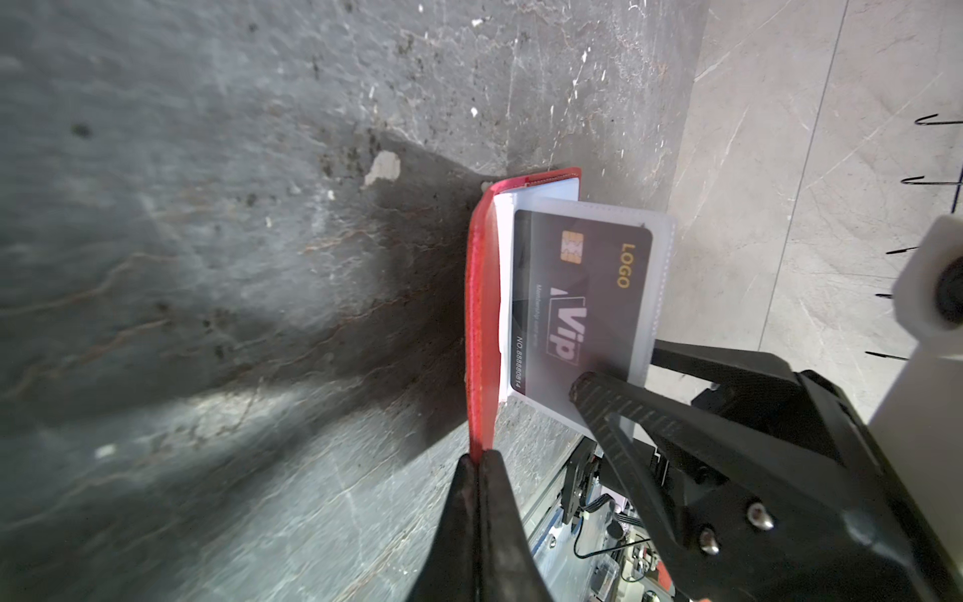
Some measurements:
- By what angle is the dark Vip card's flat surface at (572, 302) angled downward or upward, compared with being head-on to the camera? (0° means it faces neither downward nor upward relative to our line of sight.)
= 19° downward.
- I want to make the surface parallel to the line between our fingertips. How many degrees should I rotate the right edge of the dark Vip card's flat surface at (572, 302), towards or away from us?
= Turn it 41° away from us.
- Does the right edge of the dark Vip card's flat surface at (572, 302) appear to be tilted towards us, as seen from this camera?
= Yes.
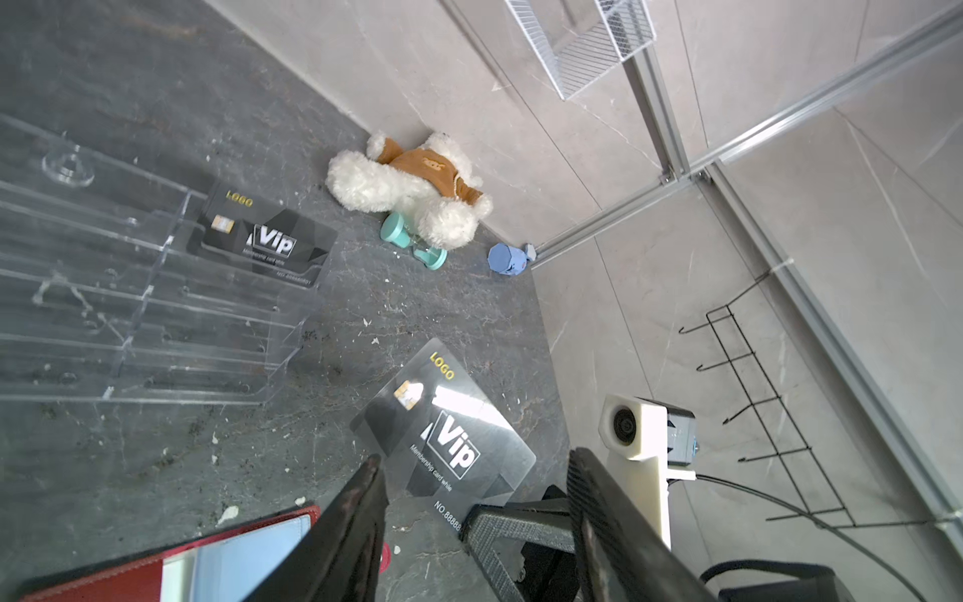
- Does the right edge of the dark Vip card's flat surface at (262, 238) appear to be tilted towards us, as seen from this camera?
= No.
